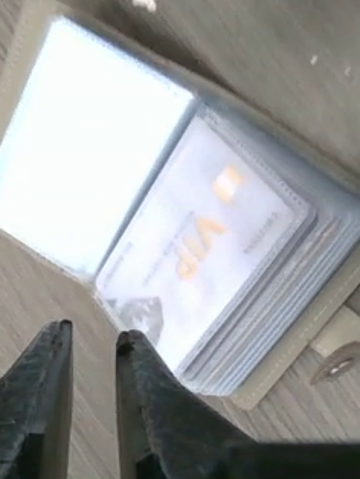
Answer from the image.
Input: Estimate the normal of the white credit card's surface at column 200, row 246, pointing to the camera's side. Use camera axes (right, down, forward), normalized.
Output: (-0.48, 0.22, -0.85)
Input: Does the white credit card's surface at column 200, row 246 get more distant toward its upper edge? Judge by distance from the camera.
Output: no
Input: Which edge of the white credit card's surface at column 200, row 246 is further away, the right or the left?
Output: left
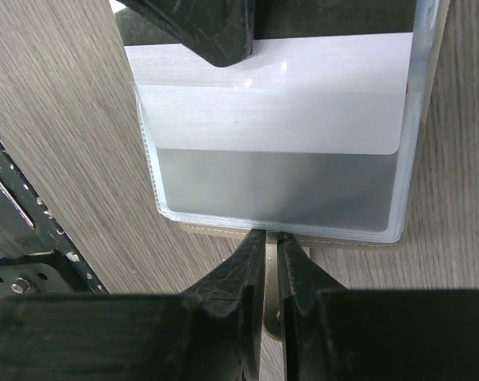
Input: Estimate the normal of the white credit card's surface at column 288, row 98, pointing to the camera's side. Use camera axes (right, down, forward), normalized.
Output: (-0.29, 0.50, -0.81)
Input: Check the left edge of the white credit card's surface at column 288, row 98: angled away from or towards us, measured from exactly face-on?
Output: away
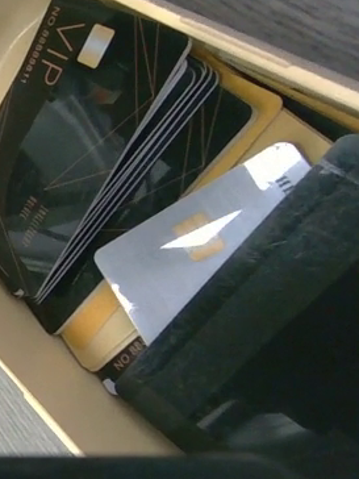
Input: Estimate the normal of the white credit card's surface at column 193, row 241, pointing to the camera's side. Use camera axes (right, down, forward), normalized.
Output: (-0.36, 0.07, -0.93)
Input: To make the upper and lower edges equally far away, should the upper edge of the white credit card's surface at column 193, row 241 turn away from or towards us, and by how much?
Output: turn it away from us by 5 deg
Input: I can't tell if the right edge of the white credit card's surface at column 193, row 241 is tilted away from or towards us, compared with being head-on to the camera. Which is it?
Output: towards
